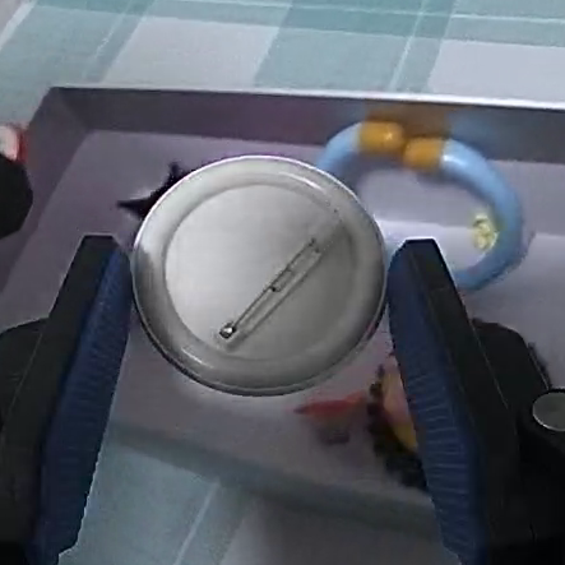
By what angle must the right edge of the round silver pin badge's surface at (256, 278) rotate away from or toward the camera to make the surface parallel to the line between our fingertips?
0°.
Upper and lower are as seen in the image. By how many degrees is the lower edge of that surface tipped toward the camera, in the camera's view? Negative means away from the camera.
15
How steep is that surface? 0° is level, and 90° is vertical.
25°.
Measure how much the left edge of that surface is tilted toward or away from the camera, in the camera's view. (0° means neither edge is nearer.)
0°.
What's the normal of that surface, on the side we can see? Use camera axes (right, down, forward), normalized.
[0.03, -0.26, -0.97]
